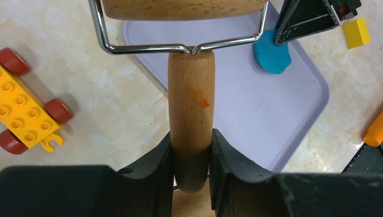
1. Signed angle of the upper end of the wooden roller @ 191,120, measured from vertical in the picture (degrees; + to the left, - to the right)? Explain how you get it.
Ends: upper 193,50; lower 188,192
Result: -2
